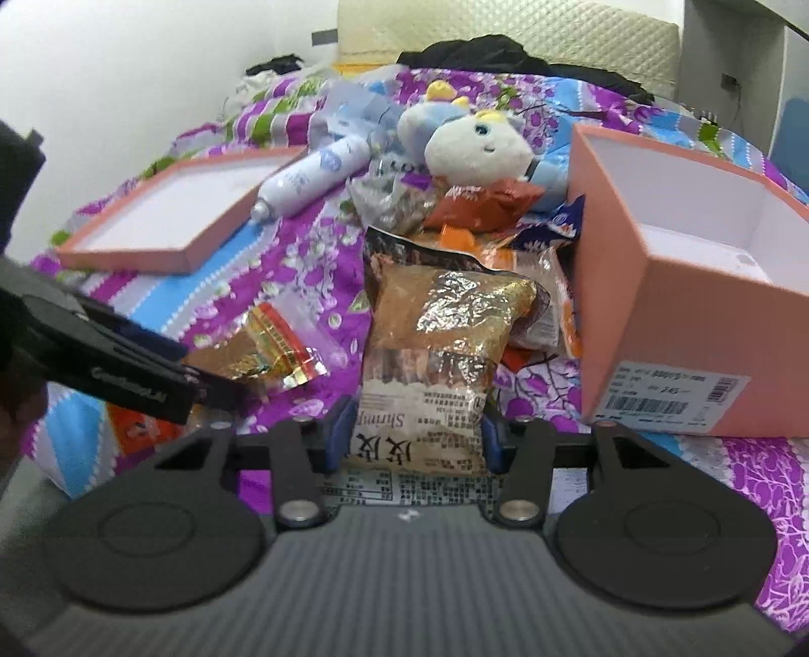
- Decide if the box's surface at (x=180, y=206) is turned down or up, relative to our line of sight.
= up
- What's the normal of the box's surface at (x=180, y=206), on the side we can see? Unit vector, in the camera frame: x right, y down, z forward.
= [-0.03, -0.72, -0.69]
